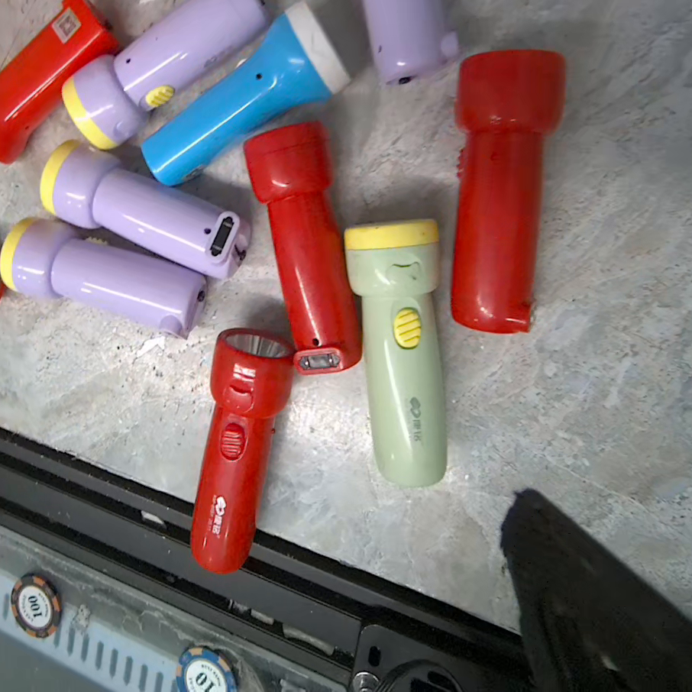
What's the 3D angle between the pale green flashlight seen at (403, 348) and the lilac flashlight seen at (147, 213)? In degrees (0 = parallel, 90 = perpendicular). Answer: 64 degrees
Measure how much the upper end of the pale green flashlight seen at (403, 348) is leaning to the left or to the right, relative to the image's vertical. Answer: left by 4 degrees
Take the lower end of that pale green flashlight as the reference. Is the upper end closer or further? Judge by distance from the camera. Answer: closer
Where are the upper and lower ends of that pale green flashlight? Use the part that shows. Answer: (394, 222) and (412, 486)
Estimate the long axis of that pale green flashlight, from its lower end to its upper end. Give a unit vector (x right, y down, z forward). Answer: [-0.05, -0.96, -0.26]
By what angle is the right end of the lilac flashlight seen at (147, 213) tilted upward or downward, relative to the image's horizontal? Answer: down by 24 degrees
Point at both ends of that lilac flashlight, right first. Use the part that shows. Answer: (244, 256) and (44, 167)
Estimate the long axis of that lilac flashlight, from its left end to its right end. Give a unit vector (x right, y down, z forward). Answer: [0.92, 0.38, 0.04]
